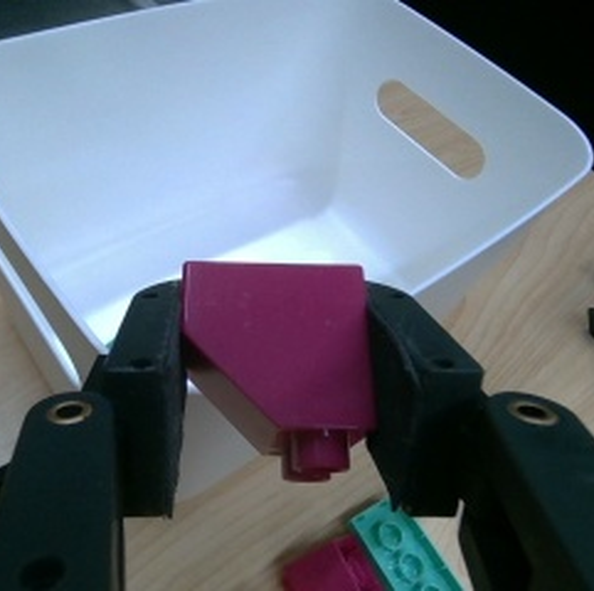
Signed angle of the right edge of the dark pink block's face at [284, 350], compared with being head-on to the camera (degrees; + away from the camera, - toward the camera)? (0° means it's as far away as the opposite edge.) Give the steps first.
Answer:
Normal (right, down, forward): x=0.12, y=-0.41, z=-0.90
Result: 6
